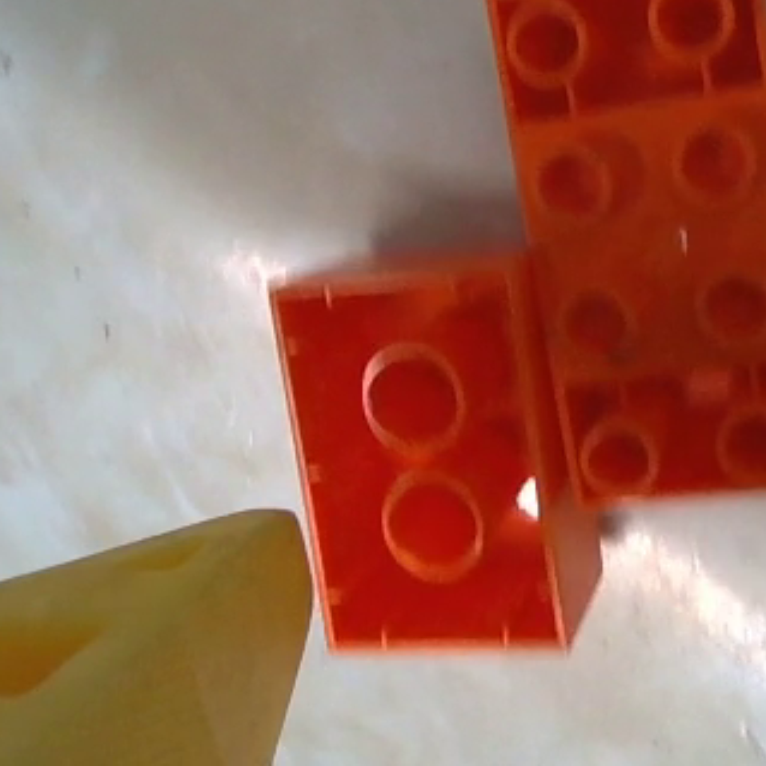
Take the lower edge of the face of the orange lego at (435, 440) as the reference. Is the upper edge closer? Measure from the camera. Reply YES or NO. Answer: YES
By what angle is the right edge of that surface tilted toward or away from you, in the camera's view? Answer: Toward by 19 deg
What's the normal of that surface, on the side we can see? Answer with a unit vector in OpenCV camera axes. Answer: x=-0.35, y=0.30, z=-0.89
